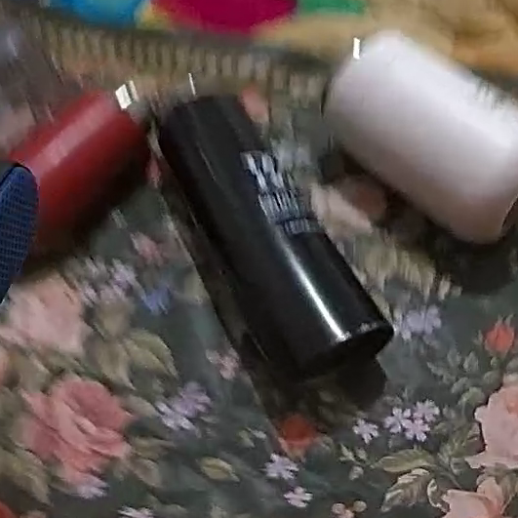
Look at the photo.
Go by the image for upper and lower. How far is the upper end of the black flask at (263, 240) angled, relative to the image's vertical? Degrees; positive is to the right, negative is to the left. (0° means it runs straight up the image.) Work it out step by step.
Ends: upper (187, 98); lower (345, 376)
Result: -30

